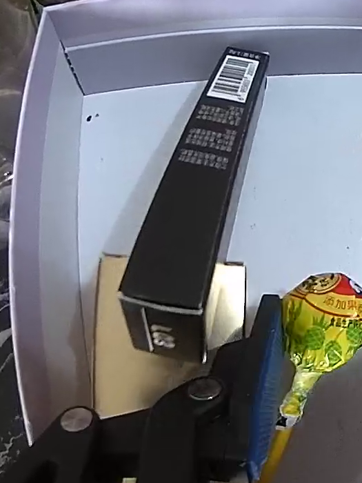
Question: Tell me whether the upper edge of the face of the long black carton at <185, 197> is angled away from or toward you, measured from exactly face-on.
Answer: Away from me.

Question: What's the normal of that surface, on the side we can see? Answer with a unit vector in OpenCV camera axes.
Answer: (0.01, -0.63, -0.78)

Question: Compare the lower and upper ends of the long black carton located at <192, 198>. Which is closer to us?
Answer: The lower end.

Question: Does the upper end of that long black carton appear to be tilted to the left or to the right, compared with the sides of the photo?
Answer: To the right.

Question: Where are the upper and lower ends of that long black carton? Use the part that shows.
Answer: <249, 48> and <147, 351>

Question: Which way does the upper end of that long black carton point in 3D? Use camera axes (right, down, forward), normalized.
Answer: (0.24, -0.76, 0.60)

